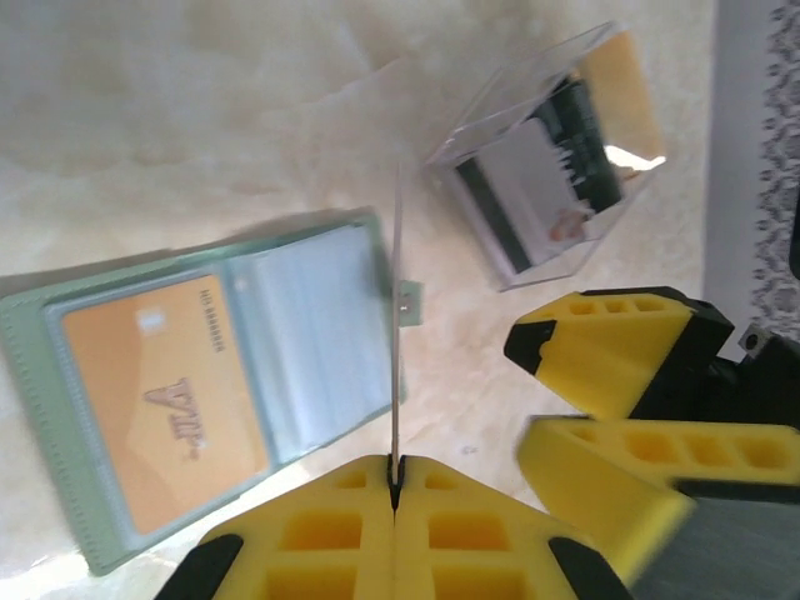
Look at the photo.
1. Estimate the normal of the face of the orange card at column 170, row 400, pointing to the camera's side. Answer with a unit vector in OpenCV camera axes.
x=0.66, y=0.06, z=-0.75
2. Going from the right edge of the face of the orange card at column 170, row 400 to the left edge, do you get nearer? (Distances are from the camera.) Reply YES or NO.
YES
